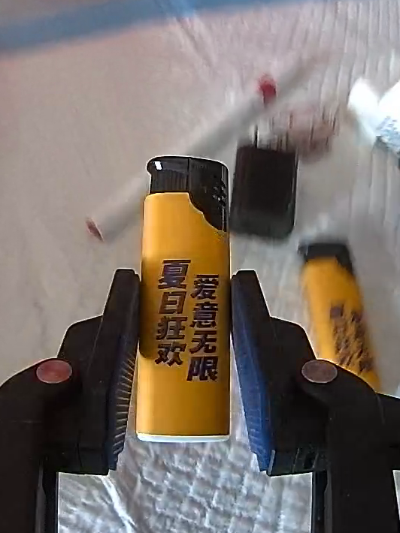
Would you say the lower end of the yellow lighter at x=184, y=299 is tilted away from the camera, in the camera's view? Nope
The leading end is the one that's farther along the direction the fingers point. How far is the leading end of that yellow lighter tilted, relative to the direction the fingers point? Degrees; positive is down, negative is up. -49
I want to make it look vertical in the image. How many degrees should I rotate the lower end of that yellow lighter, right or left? 0 degrees
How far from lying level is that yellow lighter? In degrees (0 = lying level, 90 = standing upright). 11 degrees
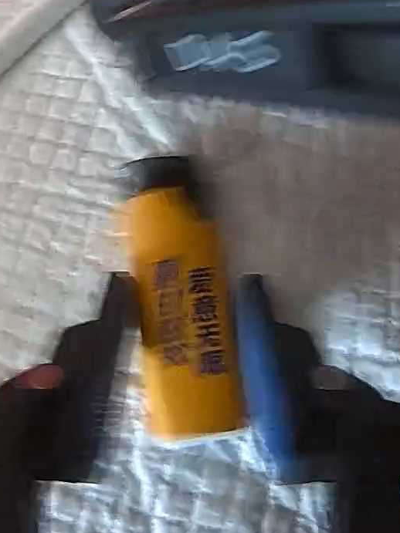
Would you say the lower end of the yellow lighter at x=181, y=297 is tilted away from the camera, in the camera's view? Nope
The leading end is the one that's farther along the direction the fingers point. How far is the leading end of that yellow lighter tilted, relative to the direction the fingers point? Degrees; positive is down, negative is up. -46
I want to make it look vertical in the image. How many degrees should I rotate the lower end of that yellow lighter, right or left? Turn it 8 degrees left
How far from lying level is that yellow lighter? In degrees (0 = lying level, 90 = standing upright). 1 degree
